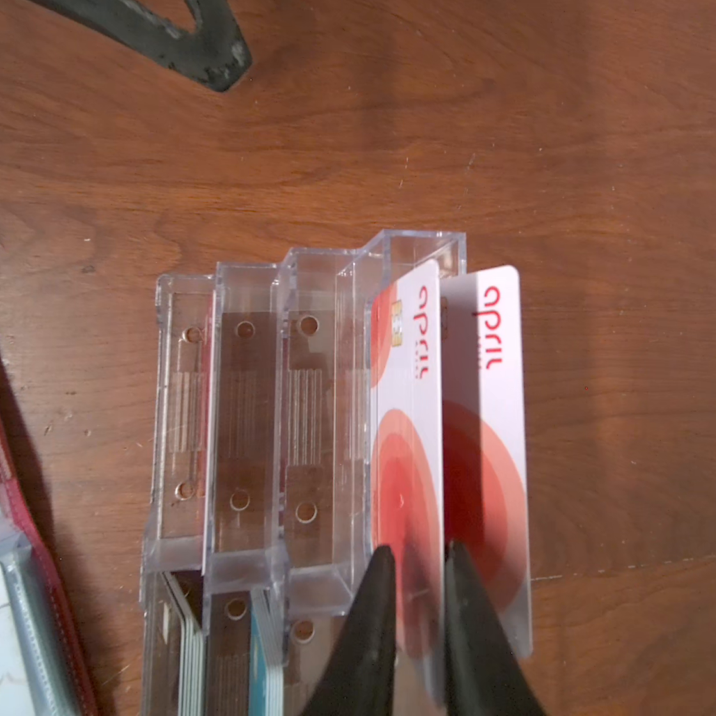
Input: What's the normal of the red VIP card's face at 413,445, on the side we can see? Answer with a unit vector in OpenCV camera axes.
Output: x=-0.94, y=-0.06, z=-0.33
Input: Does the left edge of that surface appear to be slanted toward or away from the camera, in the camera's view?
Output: Away from the camera
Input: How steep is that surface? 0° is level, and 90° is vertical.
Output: 77 degrees
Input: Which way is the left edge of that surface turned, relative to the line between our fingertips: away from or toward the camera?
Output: Away from the camera
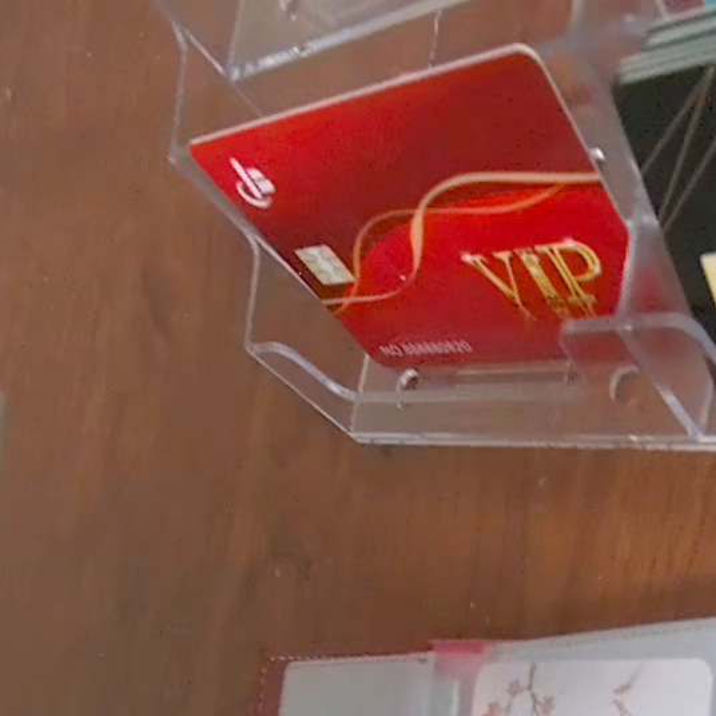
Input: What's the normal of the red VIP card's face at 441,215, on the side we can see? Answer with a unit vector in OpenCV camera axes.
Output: x=-0.46, y=0.77, z=-0.44
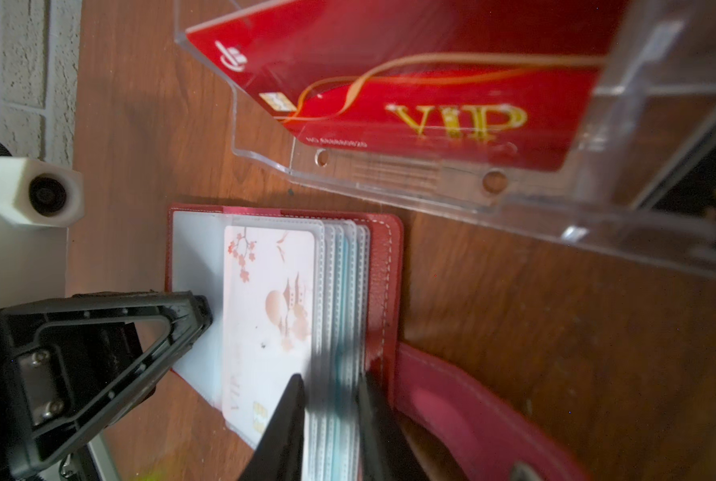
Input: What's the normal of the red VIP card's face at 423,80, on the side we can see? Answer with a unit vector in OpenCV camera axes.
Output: x=-0.33, y=0.94, z=-0.09
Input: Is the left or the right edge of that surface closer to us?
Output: The right edge
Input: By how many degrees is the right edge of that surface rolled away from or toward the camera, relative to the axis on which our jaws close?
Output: Toward the camera by 20 degrees
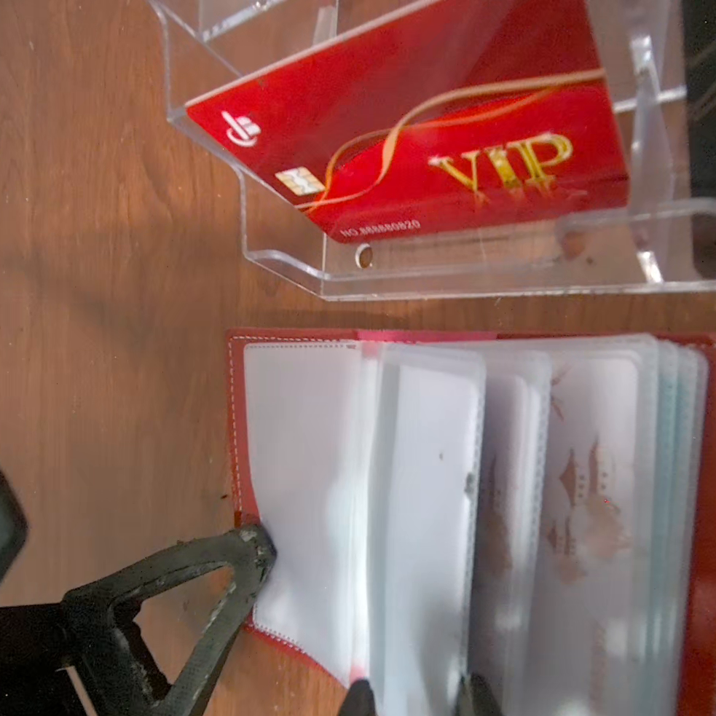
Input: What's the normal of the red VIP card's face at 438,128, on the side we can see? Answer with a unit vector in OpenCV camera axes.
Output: x=-0.25, y=0.93, z=-0.26
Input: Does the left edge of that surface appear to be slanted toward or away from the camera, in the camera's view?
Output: Away from the camera
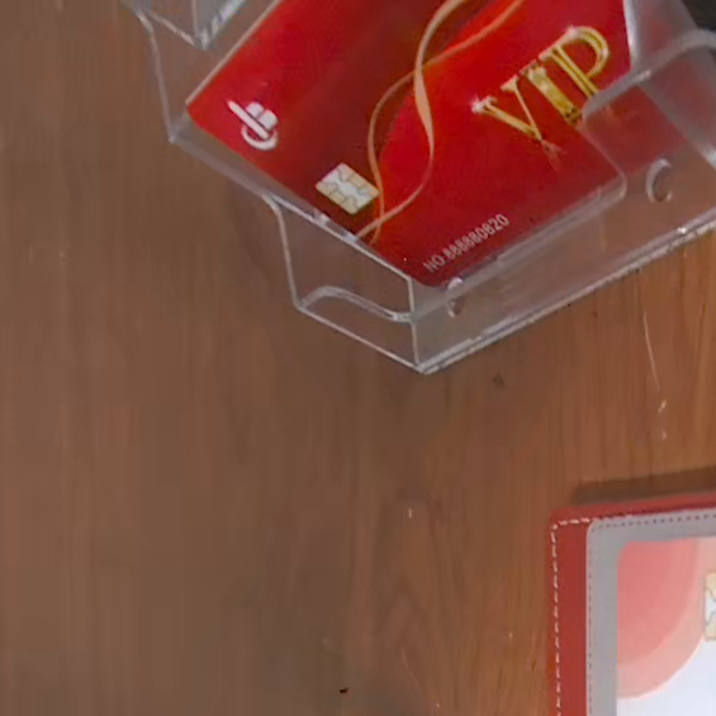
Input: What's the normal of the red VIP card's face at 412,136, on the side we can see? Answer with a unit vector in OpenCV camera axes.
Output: x=-0.18, y=0.85, z=-0.49
